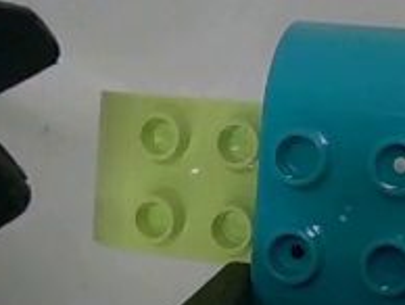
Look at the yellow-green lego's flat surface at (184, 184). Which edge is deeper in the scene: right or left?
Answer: left
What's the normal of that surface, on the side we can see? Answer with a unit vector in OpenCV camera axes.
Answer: [-0.45, -0.01, -0.89]
